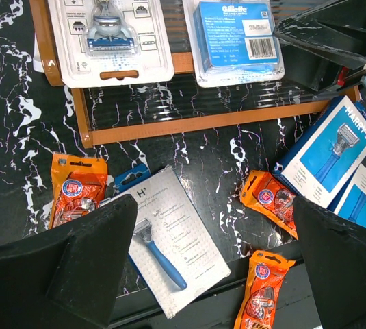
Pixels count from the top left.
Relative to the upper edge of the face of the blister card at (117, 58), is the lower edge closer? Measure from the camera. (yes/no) yes
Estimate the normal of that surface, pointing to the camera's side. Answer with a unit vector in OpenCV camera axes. (0.20, -0.07, -0.98)
